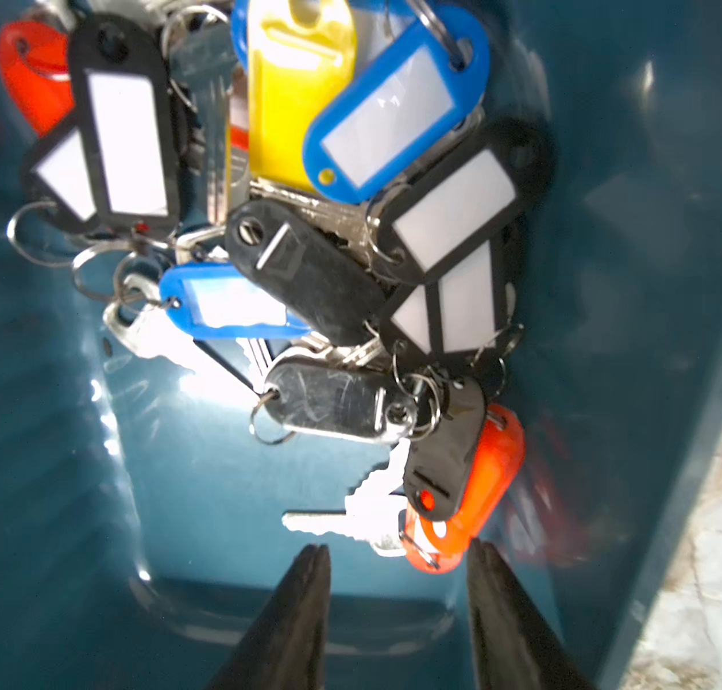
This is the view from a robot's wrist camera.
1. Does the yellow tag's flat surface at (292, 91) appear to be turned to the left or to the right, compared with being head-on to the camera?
To the left.
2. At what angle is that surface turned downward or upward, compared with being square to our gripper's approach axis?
Downward by 10 deg.
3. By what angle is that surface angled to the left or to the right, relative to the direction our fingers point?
To the left by 2 deg.
